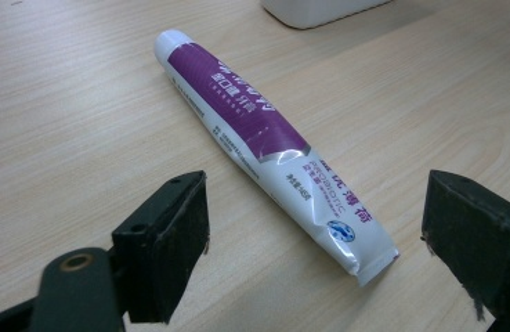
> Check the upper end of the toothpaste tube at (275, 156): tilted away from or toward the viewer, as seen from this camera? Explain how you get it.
Ends: upper (160, 35); lower (383, 270)
Axis, lower to upper (right, down, forward): x=-0.58, y=-0.65, z=0.49
Result: Away from the viewer.
